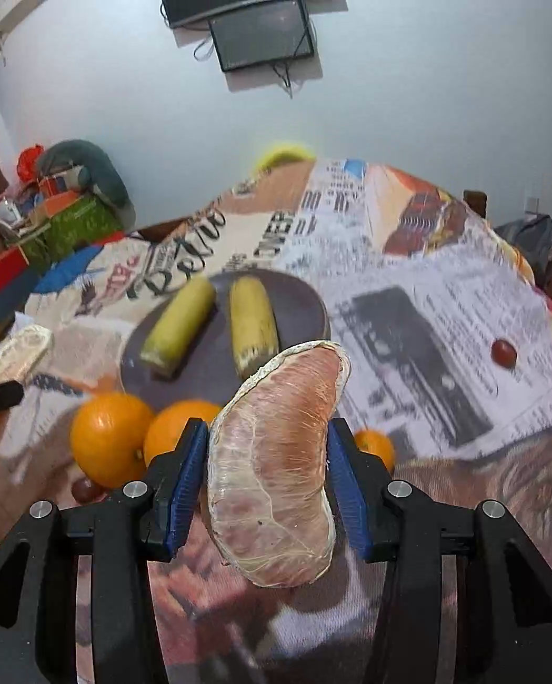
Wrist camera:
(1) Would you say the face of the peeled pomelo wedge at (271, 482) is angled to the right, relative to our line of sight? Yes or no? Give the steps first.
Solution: Normal (right, down, forward): [0.28, -0.51, -0.82]
Result: yes
